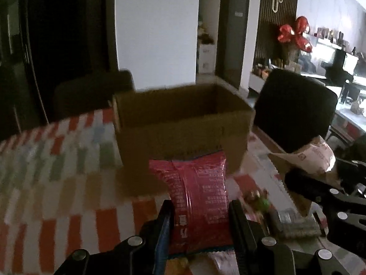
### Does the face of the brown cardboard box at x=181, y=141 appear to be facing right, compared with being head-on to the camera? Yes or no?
Yes

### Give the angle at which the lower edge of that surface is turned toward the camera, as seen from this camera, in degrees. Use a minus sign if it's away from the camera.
-38

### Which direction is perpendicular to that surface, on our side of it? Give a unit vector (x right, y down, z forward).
x=0.30, y=0.57, z=-0.77

